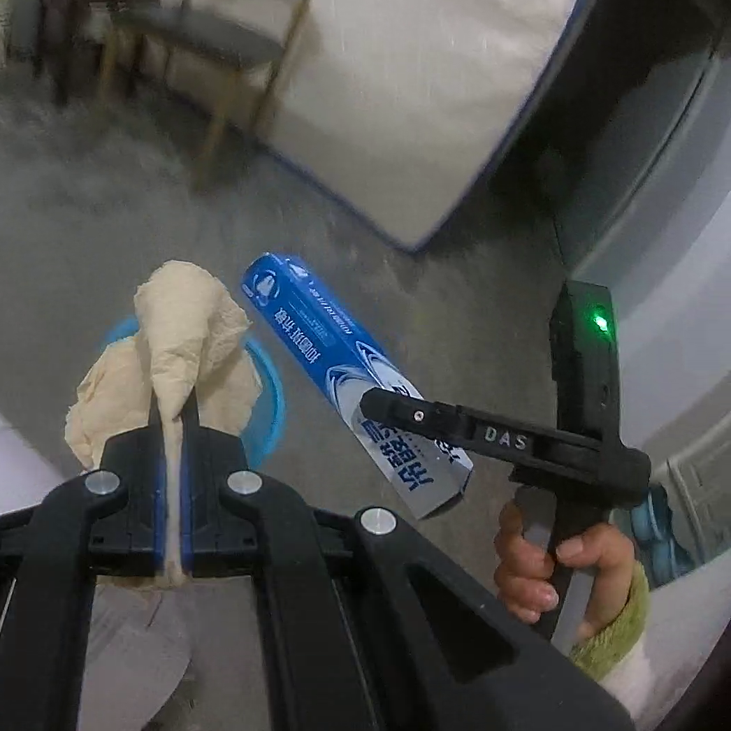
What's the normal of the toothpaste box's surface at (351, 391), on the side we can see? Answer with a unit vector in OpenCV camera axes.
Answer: x=-0.32, y=0.04, z=-0.95
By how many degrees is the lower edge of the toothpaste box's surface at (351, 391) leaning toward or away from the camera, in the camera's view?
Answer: 6 degrees away
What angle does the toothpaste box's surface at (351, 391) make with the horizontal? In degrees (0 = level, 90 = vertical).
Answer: 64 degrees
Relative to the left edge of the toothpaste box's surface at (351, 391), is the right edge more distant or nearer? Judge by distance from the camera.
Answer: Nearer
